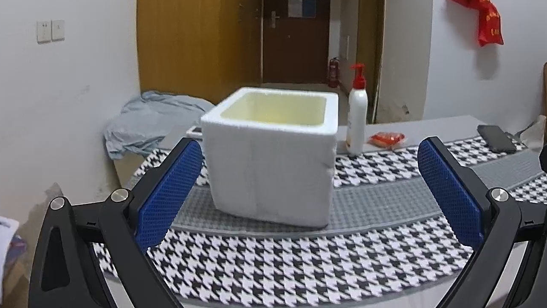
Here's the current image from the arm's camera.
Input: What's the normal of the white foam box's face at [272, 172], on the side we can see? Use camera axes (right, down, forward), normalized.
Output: [-0.22, 0.49, -0.84]
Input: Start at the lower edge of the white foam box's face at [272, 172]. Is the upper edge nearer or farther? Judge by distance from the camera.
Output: nearer
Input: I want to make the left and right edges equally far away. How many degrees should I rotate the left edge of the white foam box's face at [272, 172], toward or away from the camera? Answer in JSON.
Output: {"turn": "toward", "degrees": 16}
